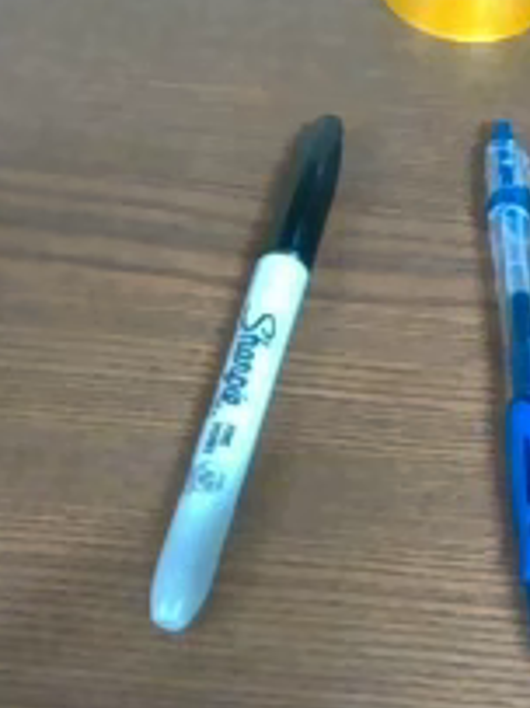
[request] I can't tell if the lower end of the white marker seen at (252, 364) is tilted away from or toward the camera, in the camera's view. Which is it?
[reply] toward the camera
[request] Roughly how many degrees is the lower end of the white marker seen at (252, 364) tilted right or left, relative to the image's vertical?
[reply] left by 19 degrees
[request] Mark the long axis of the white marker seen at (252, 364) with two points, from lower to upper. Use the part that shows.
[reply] (163, 628) and (335, 117)
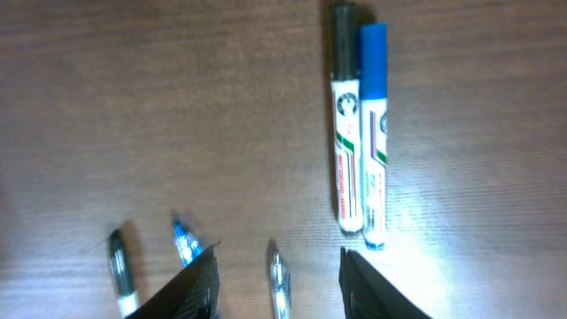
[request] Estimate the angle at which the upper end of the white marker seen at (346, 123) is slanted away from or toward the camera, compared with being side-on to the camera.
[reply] toward the camera by 17 degrees
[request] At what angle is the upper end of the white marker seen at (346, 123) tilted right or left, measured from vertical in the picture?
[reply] left by 2 degrees
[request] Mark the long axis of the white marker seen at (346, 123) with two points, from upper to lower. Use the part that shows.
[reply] (341, 2) and (350, 235)
